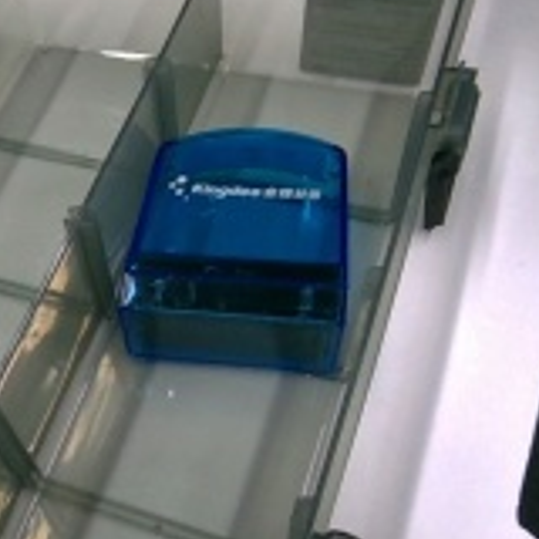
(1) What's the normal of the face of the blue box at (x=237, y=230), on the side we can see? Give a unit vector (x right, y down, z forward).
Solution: [0.02, -0.59, -0.80]
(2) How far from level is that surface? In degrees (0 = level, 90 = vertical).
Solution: 1 deg.
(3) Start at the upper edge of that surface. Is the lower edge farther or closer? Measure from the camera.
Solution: Closer.
